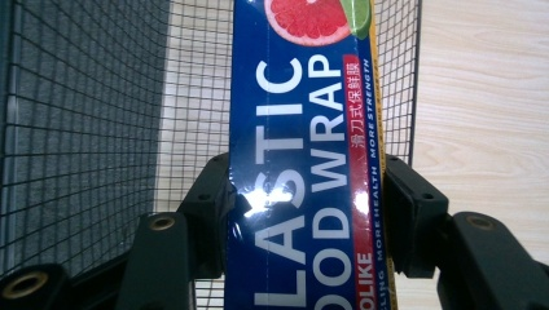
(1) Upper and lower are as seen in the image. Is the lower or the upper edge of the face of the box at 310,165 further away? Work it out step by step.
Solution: Normal (right, down, forward): x=-0.08, y=-0.19, z=-0.98
Result: The upper edge
